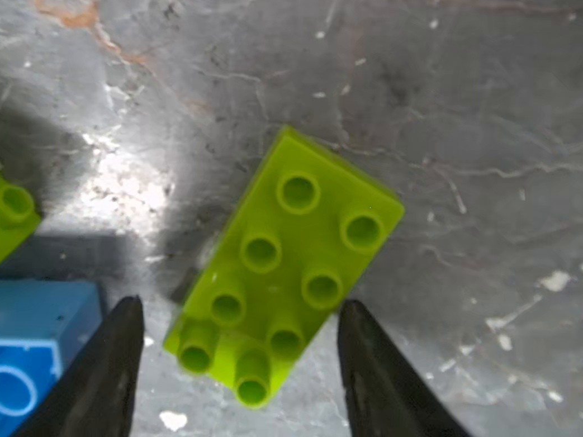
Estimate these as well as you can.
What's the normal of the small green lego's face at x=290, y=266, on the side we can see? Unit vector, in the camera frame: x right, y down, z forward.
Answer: (-0.01, 0.45, -0.89)
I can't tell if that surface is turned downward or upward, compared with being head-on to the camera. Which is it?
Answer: downward
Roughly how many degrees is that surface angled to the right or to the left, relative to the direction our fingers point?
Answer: 8 deg to the left
